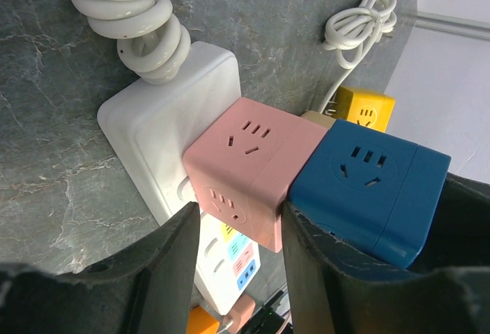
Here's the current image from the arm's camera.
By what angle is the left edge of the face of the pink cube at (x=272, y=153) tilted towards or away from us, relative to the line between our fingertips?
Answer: 9 deg away from us
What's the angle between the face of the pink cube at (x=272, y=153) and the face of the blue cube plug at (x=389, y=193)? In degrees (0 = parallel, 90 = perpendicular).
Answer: 4 deg
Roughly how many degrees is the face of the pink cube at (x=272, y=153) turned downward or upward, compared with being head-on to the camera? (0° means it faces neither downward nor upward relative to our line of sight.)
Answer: 41 deg upward
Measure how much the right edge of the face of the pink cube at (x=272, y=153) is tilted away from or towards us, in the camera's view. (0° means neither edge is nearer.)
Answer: 7 deg towards us
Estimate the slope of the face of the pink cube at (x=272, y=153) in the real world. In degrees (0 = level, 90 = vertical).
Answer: 88 deg
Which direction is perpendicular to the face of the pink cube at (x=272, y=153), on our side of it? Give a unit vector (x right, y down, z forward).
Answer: (-0.16, -0.61, -0.77)
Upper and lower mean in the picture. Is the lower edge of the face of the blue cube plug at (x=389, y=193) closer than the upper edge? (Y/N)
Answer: Y
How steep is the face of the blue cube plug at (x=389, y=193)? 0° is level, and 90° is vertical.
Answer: 89 deg
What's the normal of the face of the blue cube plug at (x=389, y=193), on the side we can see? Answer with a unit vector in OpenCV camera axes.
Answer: (-0.09, -0.61, -0.79)
